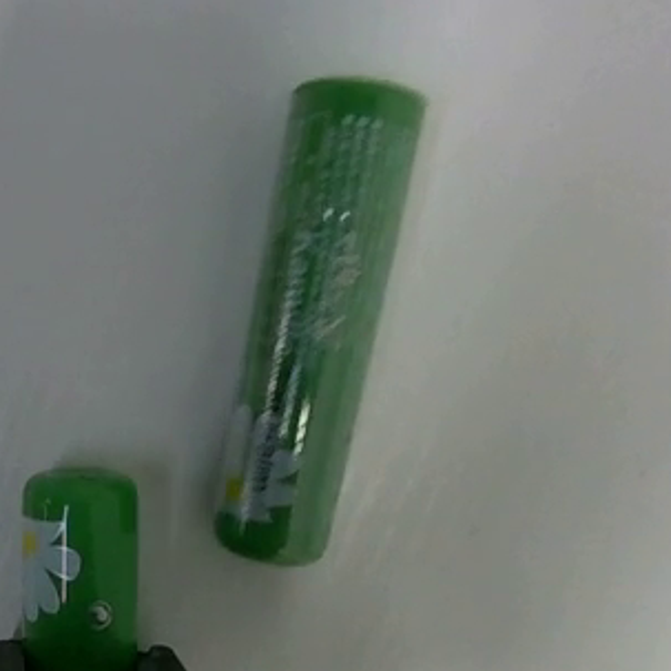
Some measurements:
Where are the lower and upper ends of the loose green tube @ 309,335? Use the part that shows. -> 259,561 and 365,78
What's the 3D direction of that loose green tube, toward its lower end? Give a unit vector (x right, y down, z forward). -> x=-0.19, y=0.98, z=-0.10
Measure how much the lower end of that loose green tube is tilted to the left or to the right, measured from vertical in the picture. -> Left by 12°.
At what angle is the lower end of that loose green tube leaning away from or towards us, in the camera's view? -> Towards by 6°.
